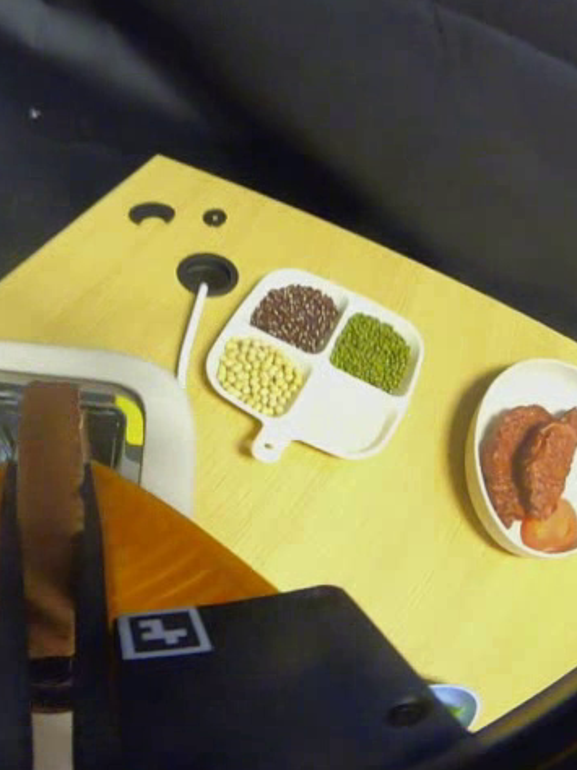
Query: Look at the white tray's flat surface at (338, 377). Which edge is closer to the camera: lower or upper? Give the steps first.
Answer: Normal (right, down, forward): x=0.27, y=-0.49, z=-0.83
Result: lower
